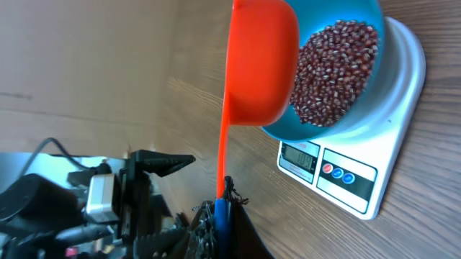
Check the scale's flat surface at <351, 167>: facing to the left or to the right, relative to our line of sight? left
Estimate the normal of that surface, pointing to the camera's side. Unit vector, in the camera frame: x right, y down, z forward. x=-0.85, y=-0.02, z=-0.53
